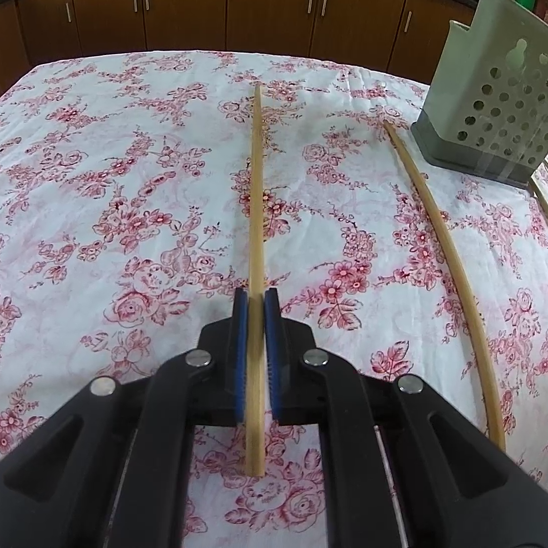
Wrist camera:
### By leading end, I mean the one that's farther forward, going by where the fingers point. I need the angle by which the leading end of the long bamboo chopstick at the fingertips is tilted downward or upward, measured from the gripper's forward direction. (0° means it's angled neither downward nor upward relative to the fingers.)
up by 35 degrees

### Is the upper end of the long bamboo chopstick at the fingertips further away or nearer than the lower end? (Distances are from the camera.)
further away

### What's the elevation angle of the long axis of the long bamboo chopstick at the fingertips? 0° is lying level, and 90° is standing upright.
1 degree

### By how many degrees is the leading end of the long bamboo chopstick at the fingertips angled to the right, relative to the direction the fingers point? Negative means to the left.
1

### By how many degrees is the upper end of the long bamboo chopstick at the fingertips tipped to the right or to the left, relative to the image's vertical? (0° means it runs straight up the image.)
0 degrees

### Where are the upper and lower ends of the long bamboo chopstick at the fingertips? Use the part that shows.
(257,83) and (255,476)

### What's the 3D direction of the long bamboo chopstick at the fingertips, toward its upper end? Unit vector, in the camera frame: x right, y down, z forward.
[-0.03, -0.87, 0.50]

